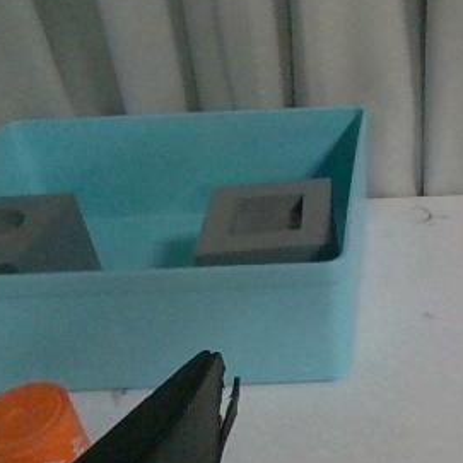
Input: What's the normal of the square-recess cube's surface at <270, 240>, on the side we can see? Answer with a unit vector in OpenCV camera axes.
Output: x=-0.15, y=-0.83, z=-0.53
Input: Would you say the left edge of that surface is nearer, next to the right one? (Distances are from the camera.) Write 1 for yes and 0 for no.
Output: 0
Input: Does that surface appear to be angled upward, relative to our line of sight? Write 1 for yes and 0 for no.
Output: 1
